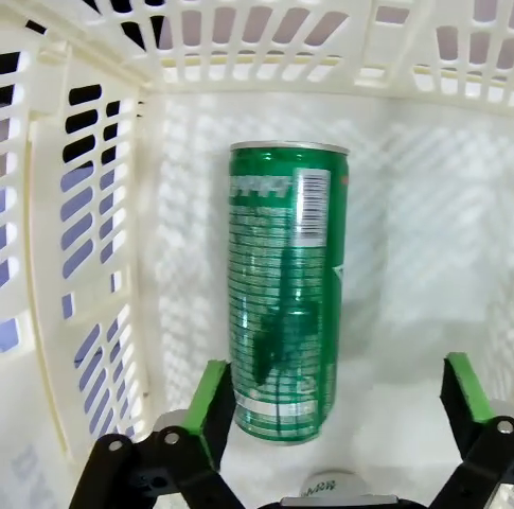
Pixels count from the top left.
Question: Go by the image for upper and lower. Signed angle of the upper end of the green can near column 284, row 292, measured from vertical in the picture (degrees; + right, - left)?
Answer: 2

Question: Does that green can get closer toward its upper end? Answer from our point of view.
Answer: Yes

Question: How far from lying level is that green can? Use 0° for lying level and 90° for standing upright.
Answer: 2°

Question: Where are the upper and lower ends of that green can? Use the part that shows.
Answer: column 291, row 141 and column 282, row 442

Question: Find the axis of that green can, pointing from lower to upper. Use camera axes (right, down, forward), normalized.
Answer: [0.02, -0.99, -0.15]

